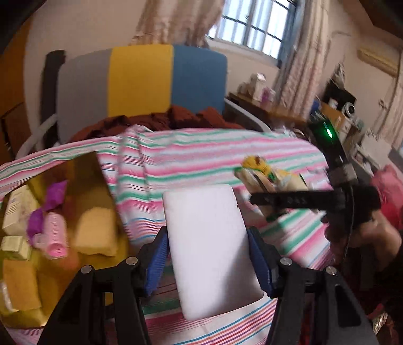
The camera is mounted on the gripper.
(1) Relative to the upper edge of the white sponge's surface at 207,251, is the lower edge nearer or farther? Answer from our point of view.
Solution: nearer
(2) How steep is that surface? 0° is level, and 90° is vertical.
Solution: 15°
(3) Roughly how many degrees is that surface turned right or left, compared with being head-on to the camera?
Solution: 6° right
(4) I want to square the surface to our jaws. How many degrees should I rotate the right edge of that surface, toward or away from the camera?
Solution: turn it 6° toward the camera
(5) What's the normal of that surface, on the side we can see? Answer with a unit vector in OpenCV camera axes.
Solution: x=0.08, y=-0.62, z=-0.78
